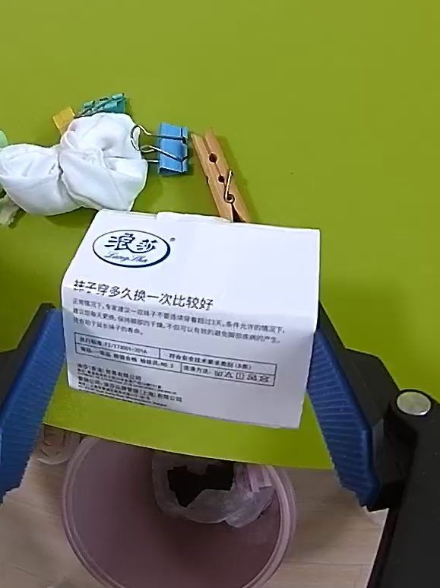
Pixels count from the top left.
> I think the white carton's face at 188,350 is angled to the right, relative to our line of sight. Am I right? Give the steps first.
Normal (right, down, forward): (-0.16, 0.43, -0.89)
Result: no
